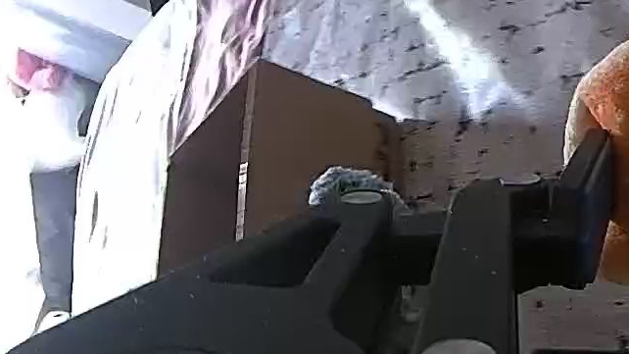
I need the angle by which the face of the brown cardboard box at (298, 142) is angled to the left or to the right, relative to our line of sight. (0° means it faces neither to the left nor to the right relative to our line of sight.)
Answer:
right by 27°
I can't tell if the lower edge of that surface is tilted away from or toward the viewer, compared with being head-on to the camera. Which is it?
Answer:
toward
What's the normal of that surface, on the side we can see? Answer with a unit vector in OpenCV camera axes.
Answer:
[0.42, -0.41, -0.81]
